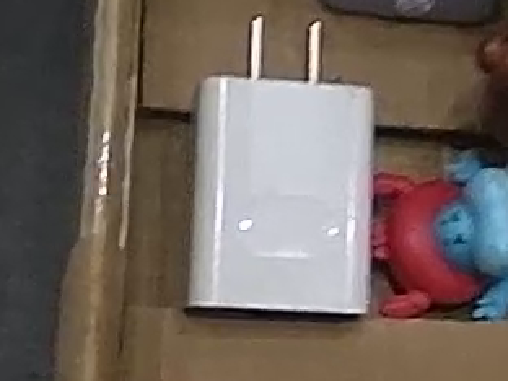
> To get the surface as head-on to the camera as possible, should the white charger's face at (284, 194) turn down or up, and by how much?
Turn it down by 9 degrees
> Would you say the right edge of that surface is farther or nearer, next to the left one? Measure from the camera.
Farther
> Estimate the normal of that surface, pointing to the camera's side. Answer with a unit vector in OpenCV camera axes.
(0.14, -0.15, -0.98)
